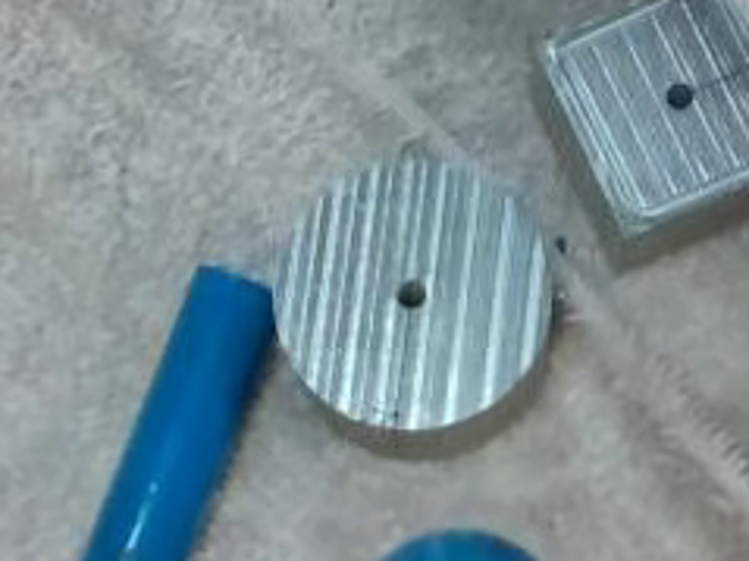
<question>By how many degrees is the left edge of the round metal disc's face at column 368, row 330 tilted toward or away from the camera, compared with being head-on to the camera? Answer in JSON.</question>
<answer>{"direction": "away", "degrees": 4}</answer>
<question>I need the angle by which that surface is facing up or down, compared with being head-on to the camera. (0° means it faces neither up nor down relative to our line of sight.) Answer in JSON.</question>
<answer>{"direction": "up", "degrees": 14}</answer>
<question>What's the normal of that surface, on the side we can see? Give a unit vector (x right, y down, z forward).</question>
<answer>x=-0.07, y=-0.26, z=-0.96</answer>
